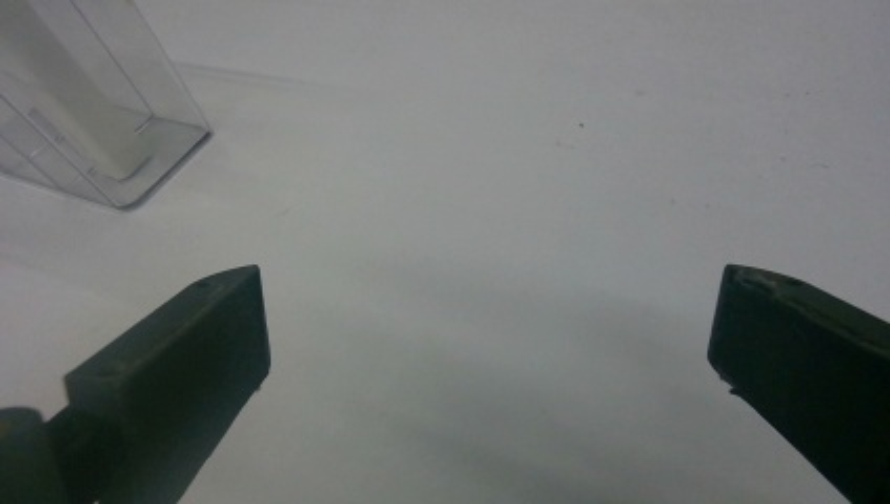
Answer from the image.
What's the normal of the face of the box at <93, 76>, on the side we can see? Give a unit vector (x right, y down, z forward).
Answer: (0.91, 0.36, -0.22)
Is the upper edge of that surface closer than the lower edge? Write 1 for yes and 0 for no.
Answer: 1
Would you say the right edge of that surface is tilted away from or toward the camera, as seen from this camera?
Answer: away
